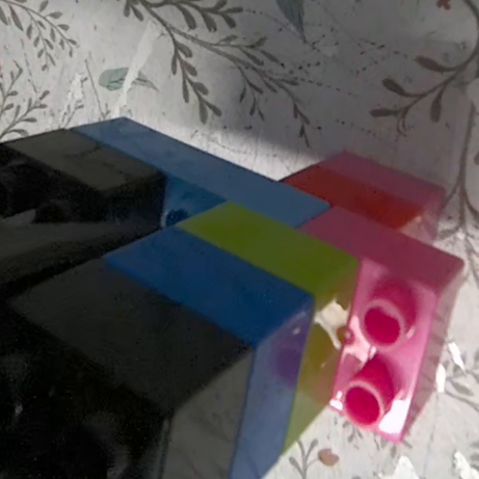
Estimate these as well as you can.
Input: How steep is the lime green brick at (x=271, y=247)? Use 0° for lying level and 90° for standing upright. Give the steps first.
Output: Ends: right (x=356, y=286); left (x=186, y=208)
Axis, left to right (right, down, forward): [0.88, 0.39, -0.27]
Up: [-0.53, 0.27, -0.80]
Result: 9°.
